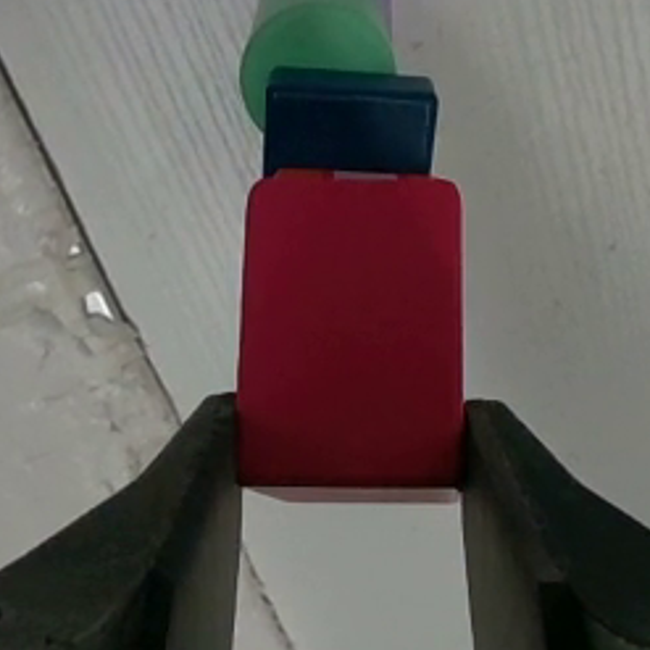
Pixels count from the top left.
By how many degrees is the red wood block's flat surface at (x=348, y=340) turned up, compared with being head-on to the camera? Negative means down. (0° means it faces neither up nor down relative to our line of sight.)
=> 10
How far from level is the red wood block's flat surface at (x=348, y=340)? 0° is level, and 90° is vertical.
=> 39°
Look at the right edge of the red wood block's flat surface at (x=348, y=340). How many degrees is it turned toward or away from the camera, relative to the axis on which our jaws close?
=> Away from the camera by 1°
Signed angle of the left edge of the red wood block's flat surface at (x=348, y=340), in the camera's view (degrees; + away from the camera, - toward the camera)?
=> 1
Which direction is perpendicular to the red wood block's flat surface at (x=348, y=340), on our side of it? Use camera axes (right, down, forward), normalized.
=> x=-0.03, y=-0.19, z=-0.98
